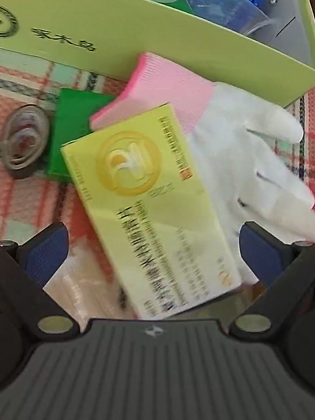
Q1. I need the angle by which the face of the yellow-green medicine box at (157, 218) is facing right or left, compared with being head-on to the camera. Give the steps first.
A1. Normal (right, down, forward): x=0.07, y=0.14, z=-0.99
Result: 4° right

